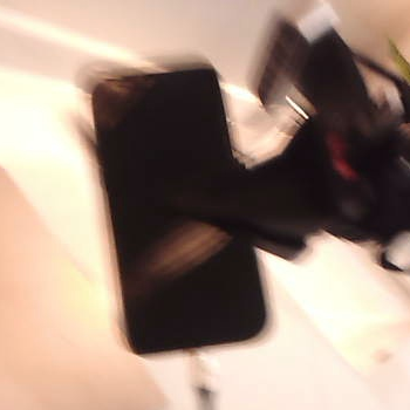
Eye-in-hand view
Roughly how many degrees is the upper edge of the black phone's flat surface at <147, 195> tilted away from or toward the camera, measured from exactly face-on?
Away by 14 deg.

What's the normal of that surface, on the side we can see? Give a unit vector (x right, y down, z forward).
x=0.24, y=-0.22, z=-0.95

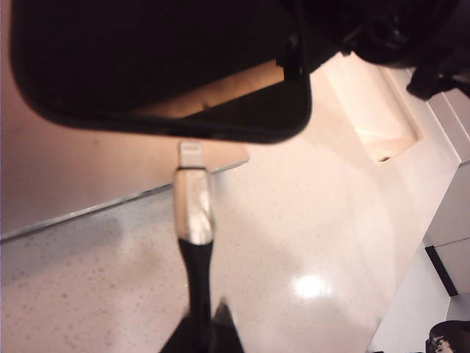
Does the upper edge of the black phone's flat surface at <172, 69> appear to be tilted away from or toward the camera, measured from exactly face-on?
Away.

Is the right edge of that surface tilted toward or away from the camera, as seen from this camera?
Away.

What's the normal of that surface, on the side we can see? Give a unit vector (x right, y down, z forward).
x=0.40, y=-0.17, z=-0.90

